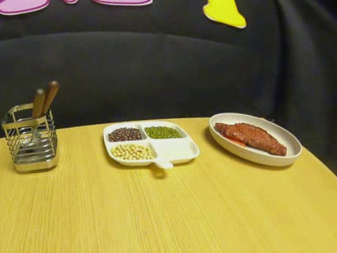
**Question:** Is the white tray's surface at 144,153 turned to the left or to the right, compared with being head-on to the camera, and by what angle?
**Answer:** 3° right.

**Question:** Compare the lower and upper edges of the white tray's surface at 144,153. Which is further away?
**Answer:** Upper.

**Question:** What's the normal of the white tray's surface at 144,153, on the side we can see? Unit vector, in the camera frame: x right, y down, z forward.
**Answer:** x=0.07, y=-0.90, z=-0.43

